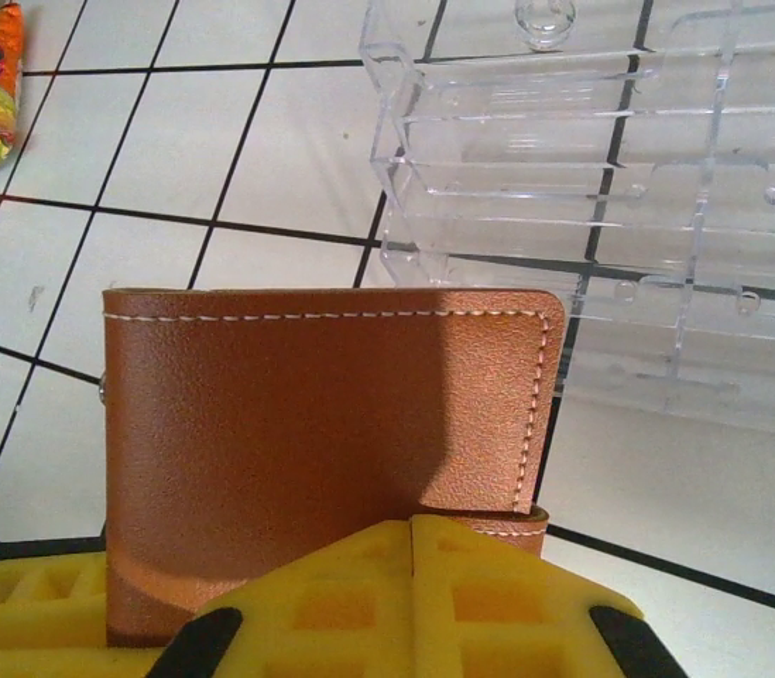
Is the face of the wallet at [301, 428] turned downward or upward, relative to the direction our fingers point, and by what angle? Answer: 16° up
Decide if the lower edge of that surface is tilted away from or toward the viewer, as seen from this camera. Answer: away
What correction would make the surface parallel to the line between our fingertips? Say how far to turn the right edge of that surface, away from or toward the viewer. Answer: turn it 5° toward the viewer
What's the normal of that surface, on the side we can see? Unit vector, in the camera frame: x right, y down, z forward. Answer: x=0.06, y=0.17, z=-0.98
